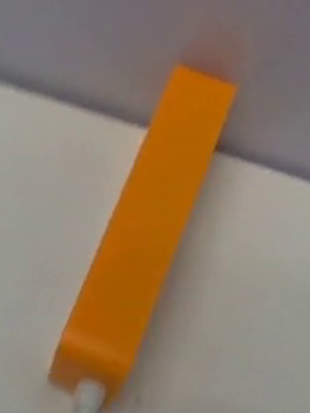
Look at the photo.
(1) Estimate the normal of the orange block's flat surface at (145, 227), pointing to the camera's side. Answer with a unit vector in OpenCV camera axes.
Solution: (0.26, -0.53, -0.81)
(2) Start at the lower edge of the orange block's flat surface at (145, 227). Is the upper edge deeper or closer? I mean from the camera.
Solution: Deeper
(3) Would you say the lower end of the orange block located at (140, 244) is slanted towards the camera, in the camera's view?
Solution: Yes
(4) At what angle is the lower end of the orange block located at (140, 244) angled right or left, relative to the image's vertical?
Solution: 21° left
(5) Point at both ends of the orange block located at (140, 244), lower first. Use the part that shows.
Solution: (81, 394) and (207, 74)
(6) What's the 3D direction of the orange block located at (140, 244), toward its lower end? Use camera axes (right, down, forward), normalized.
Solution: (-0.30, 0.76, -0.58)
